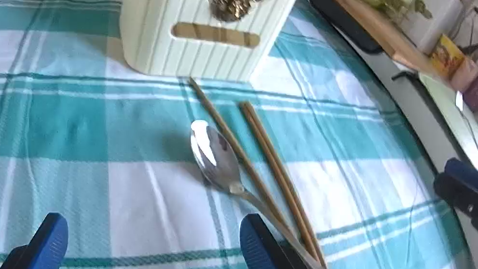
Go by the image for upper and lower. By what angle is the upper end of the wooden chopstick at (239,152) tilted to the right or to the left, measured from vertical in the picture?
To the left by 33°.

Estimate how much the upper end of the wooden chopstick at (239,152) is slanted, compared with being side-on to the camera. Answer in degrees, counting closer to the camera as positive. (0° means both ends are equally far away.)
-22

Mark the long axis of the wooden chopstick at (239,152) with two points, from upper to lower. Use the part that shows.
(189,77) and (285,228)

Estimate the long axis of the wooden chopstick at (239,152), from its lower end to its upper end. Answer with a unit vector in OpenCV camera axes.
(-0.52, -0.76, 0.39)

